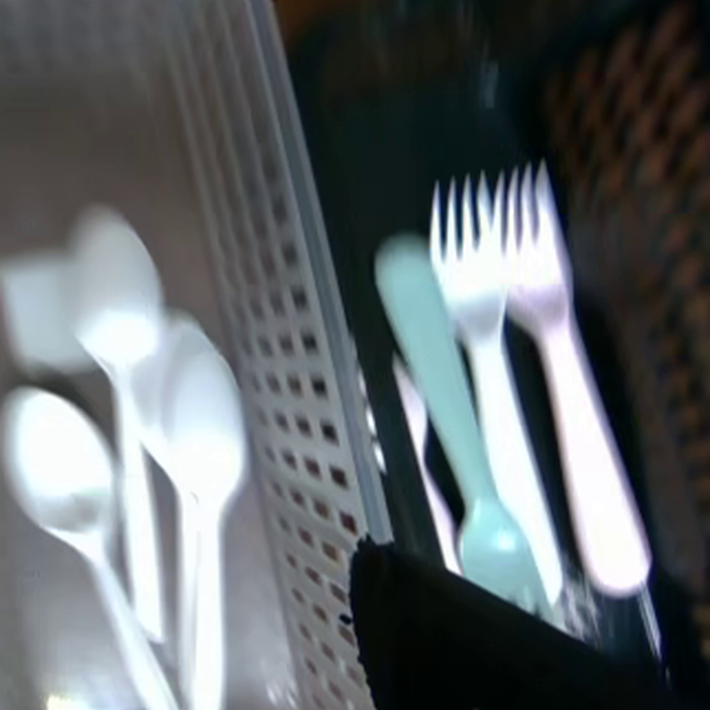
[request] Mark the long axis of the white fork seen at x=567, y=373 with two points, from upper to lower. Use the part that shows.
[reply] x=513, y=172 and x=628, y=596
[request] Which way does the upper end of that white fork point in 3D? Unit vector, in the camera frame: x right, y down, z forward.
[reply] (-0.22, -0.97, -0.08)
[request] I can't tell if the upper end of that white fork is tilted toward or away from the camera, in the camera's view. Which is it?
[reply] toward the camera
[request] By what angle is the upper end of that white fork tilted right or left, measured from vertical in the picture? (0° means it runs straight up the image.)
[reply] 15 degrees left
